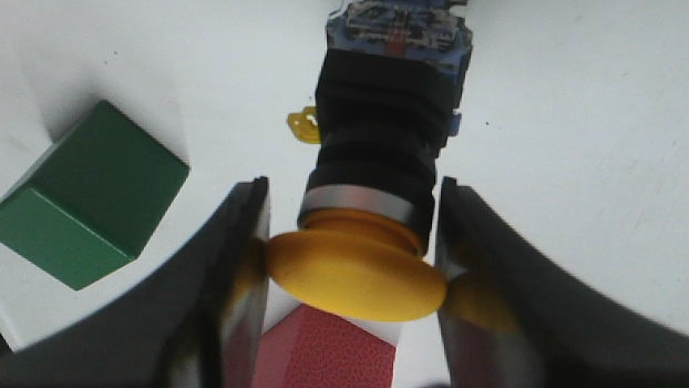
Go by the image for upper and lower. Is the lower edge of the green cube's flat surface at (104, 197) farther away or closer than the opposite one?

Closer

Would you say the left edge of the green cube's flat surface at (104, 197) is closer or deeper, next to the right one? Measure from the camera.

Closer

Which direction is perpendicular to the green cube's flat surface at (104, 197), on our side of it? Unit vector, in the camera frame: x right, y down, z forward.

x=0.64, y=-0.27, z=-0.72

